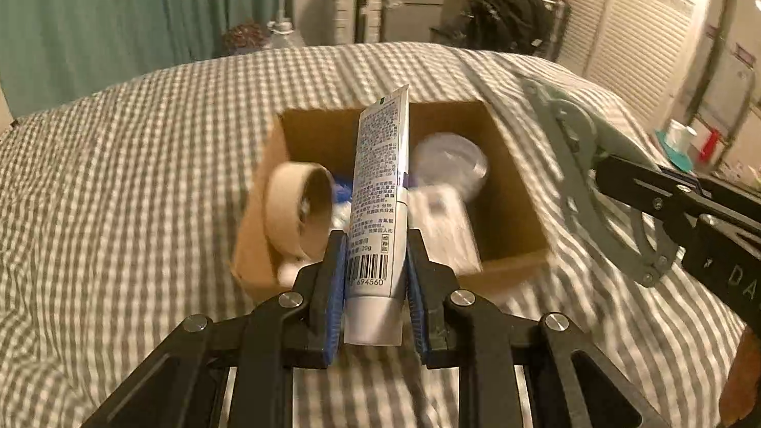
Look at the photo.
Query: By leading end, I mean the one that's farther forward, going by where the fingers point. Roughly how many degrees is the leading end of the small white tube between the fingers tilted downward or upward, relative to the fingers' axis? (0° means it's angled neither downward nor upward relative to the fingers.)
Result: 43 deg upward
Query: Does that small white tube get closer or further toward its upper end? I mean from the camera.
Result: further
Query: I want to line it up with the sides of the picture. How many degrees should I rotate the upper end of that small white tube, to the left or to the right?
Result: turn it 3 deg to the left
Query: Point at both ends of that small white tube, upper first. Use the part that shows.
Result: <385, 84> and <371, 345>
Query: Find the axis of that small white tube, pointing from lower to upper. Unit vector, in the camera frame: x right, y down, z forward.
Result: (0.05, -0.92, 0.38)
